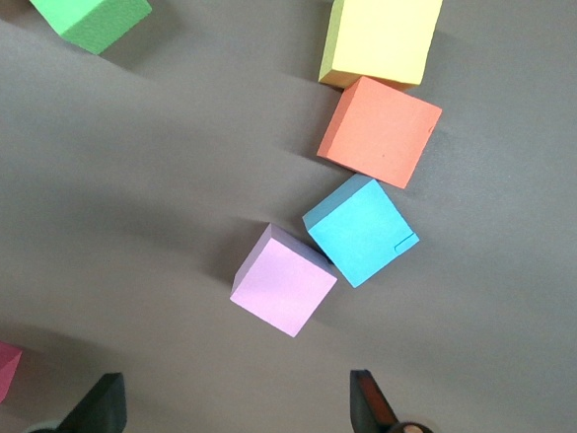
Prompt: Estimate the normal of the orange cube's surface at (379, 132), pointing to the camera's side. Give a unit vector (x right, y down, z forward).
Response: x=0.04, y=0.18, z=-0.98

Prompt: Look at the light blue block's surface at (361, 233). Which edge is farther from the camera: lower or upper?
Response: the lower edge

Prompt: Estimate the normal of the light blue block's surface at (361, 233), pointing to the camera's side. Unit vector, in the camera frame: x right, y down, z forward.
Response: x=0.05, y=0.18, z=-0.98

